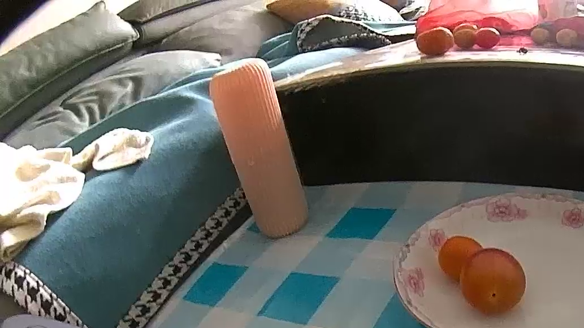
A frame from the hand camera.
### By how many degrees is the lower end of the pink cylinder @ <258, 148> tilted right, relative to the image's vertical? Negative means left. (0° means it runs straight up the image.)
16

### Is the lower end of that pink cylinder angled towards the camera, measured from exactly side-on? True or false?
False

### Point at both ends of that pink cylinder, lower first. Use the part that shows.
<285, 235> and <236, 62>

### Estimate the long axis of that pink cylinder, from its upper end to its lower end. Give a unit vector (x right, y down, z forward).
x=0.26, y=0.91, z=0.33

